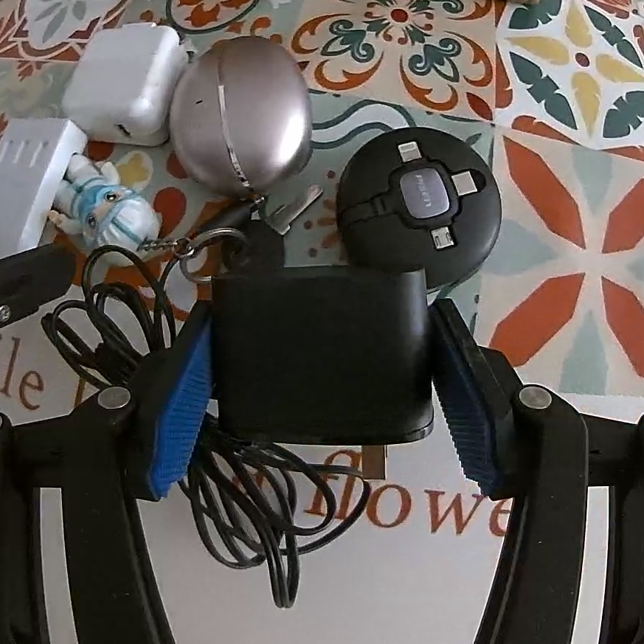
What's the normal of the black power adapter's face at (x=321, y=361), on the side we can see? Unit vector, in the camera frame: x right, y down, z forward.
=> x=-0.10, y=0.01, z=-1.00
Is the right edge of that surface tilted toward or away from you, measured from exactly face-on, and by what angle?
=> 6 degrees toward.
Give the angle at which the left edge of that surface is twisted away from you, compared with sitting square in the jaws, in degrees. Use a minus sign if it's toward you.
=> 6
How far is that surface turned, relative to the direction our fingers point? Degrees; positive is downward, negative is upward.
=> -31
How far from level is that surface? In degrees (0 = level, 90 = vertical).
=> 7 degrees.
